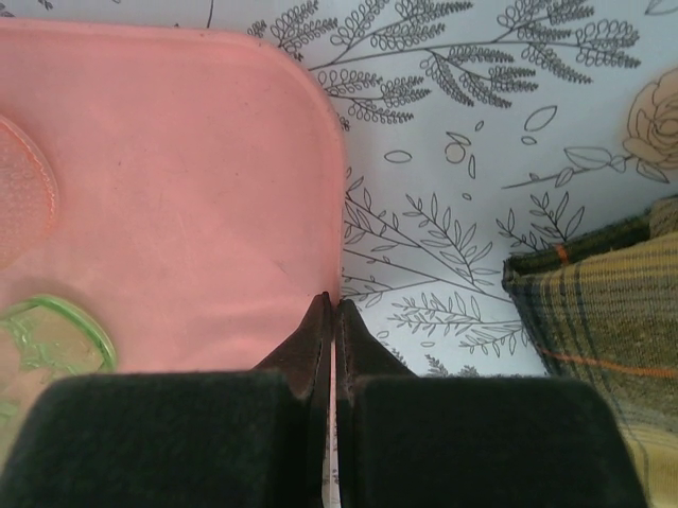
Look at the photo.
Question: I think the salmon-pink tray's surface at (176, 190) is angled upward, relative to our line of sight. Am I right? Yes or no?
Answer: No.

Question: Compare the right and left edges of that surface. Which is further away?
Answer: The left edge.

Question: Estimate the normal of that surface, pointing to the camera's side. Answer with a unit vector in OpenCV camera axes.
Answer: x=-0.20, y=0.45, z=-0.87

